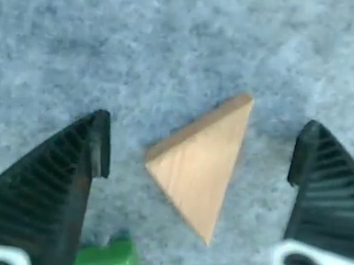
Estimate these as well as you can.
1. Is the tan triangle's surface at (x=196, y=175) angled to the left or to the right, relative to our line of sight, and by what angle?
10° right
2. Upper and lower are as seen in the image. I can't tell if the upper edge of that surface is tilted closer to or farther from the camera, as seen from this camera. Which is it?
closer
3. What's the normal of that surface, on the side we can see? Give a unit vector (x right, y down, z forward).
(0.11, 0.45, -0.88)
